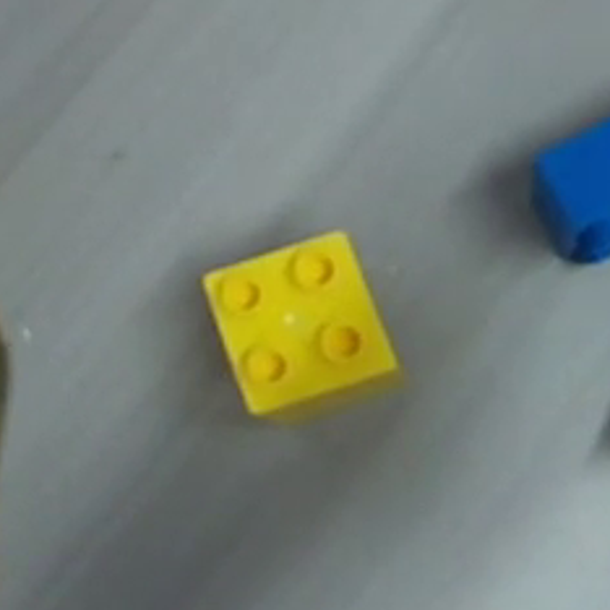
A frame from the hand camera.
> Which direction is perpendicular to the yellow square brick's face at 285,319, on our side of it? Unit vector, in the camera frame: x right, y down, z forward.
(-0.17, -0.14, -0.98)
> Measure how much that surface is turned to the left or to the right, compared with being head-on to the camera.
Left by 11 deg
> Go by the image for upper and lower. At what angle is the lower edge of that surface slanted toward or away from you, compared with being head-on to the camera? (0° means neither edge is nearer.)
Toward by 7 deg
